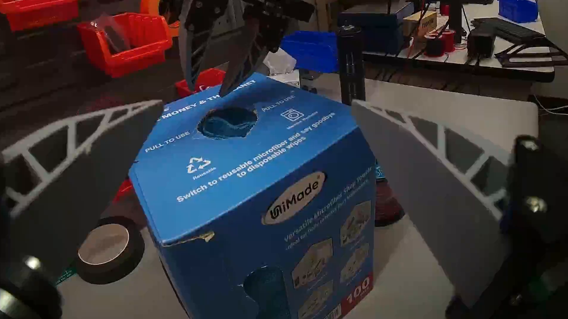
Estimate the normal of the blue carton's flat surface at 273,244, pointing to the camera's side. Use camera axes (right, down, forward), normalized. [0.64, 0.40, -0.66]
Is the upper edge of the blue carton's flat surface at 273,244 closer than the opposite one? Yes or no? Yes
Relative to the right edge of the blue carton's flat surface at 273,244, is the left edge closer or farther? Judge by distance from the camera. Closer
